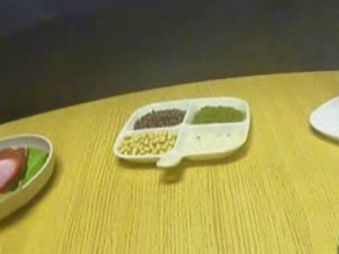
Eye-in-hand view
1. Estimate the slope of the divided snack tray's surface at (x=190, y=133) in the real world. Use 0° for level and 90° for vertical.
2°
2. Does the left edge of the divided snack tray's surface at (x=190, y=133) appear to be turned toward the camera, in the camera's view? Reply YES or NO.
NO
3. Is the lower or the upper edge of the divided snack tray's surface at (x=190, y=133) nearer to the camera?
the lower edge
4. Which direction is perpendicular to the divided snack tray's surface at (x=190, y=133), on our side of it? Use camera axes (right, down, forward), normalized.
[-0.19, -0.89, -0.41]
